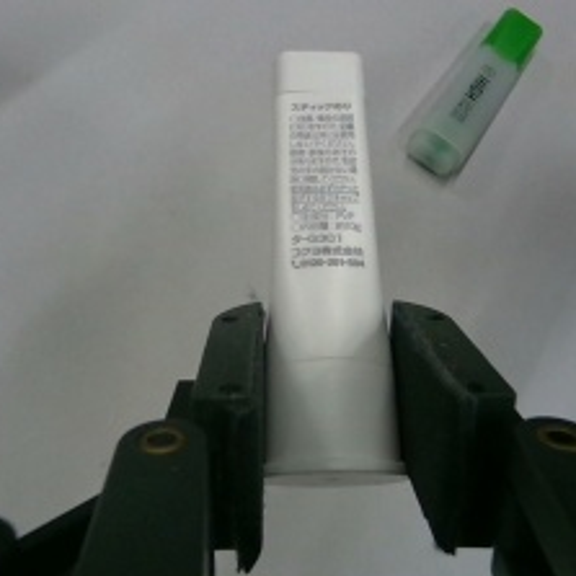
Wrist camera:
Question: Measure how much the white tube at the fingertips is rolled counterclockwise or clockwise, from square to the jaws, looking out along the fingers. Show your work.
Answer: Ends: upper column 317, row 50; lower column 338, row 484
Axis, lower to upper (right, down, forward): x=-0.02, y=-0.92, z=0.40
Fingers: x=-0.01, y=-0.26, z=0.96
Result: CCW by 1 degree

